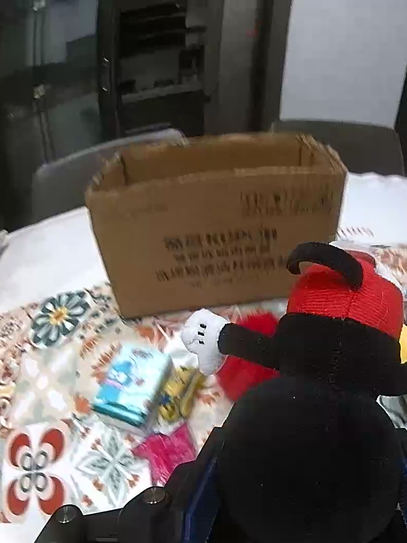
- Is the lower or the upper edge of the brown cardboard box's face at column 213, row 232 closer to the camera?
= the upper edge
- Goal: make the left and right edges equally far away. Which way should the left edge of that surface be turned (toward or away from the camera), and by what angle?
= turn it away from the camera by 2°
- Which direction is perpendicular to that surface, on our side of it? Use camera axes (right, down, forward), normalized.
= (0.02, 0.61, -0.79)
